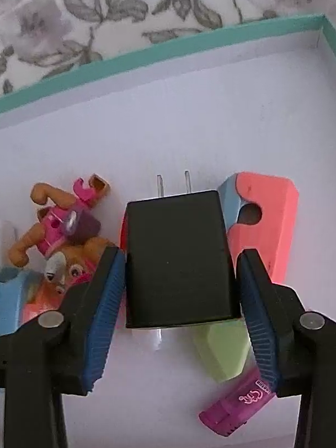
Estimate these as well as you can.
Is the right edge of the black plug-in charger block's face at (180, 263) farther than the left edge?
No

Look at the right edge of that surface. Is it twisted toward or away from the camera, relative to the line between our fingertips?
Toward

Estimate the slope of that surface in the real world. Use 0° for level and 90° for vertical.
8 deg

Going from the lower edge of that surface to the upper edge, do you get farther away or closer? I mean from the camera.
Farther away

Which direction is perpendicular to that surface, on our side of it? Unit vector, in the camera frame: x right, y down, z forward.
(-0.21, -0.31, -0.93)

